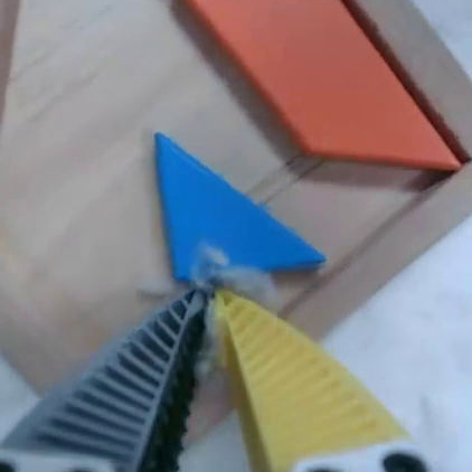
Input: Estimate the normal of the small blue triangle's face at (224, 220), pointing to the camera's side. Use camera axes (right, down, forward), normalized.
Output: [-0.01, 0.11, -0.99]
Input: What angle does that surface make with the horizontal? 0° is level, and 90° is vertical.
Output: 2 deg.
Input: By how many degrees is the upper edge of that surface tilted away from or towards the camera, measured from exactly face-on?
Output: 5 deg towards.
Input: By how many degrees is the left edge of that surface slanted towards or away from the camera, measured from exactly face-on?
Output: 2 deg away.
